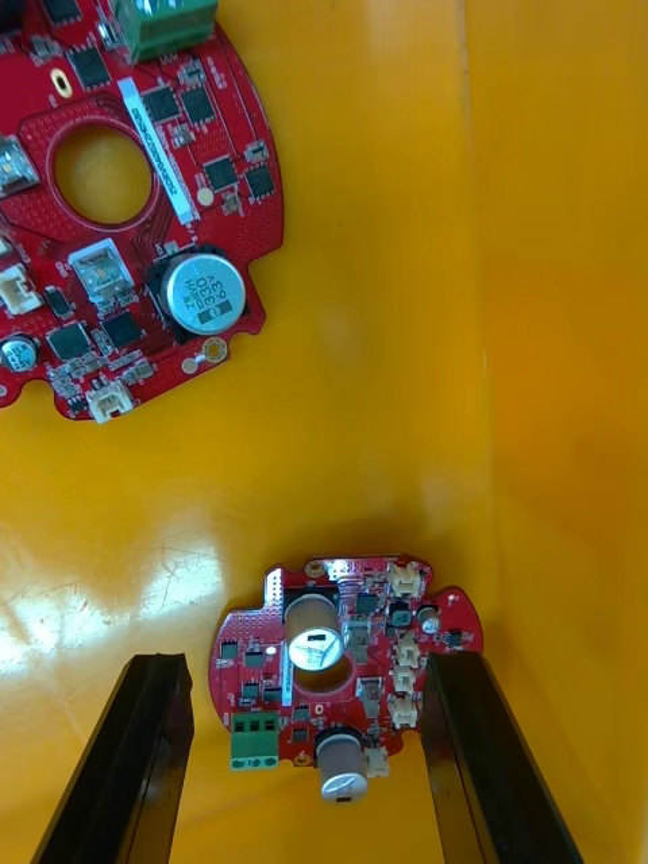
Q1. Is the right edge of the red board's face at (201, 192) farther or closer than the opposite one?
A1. Farther

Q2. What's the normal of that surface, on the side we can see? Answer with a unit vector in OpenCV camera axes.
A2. [0.44, 0.31, -0.85]

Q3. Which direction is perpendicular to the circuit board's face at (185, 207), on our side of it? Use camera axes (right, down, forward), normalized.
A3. [0.44, 0.30, -0.85]

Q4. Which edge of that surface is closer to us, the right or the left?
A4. The left edge

